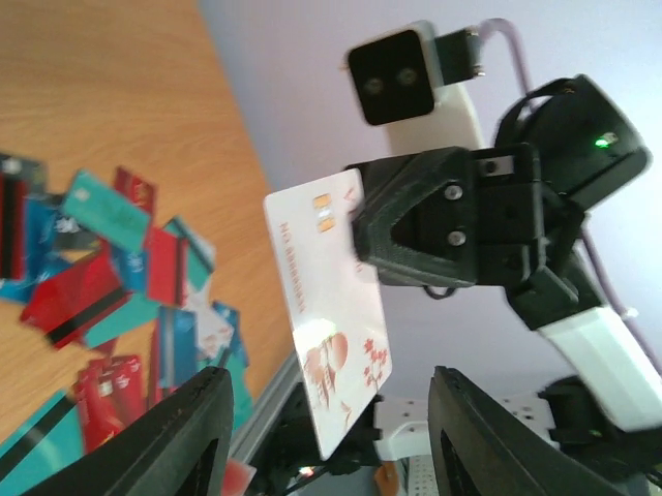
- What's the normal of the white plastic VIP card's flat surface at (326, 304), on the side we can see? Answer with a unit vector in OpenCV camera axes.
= (0.83, -0.02, -0.56)
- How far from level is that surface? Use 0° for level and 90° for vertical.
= 18°
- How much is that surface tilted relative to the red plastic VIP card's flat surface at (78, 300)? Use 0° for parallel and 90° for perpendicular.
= 18°
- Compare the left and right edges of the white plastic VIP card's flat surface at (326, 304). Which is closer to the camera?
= the left edge
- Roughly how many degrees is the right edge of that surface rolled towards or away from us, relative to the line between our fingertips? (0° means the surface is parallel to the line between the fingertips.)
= away from us by 56°
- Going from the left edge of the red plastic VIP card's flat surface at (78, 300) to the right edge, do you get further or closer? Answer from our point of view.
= further
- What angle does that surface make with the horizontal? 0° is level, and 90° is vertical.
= 0°
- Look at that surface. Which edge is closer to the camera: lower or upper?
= the lower edge
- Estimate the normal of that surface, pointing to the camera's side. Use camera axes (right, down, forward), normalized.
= (0.89, -0.26, -0.37)
